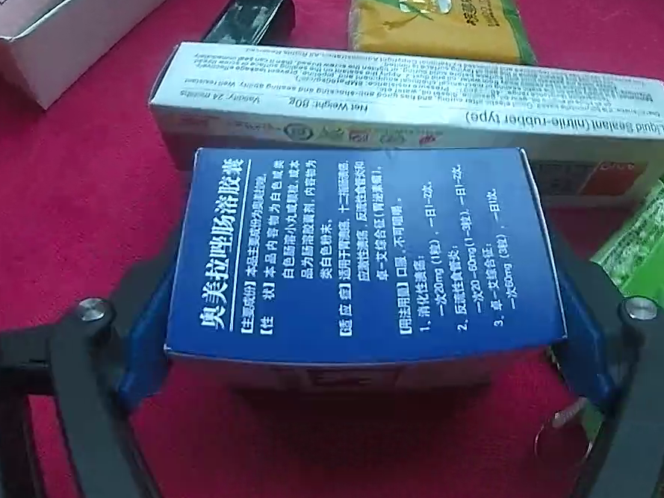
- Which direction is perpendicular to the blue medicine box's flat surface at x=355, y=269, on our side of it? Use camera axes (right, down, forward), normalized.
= (-0.02, -0.40, -0.91)
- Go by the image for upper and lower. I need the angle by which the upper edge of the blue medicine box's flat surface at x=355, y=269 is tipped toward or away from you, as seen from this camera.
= away from me by 21°
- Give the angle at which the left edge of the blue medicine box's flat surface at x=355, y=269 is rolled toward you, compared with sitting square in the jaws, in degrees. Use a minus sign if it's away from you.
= 2
